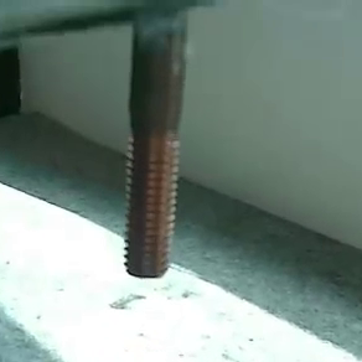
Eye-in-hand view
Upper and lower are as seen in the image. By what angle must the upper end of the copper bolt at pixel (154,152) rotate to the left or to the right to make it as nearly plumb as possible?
turn it 1 degree right
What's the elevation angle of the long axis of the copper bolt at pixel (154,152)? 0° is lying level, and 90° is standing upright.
88 degrees
